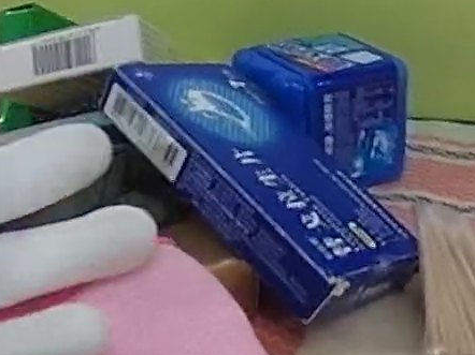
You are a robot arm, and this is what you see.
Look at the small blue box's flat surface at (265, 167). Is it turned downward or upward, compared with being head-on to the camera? up
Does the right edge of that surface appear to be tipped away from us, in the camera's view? yes
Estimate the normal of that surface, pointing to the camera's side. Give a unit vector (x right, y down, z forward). x=0.37, y=-0.77, z=-0.51
